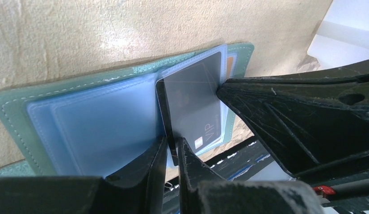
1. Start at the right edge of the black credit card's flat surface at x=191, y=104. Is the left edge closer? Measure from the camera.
yes
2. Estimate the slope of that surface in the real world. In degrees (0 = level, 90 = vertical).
4 deg
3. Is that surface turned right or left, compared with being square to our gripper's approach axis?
right
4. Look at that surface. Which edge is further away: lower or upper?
lower
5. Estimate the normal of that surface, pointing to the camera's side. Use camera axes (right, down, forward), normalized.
[0.60, 0.44, -0.67]
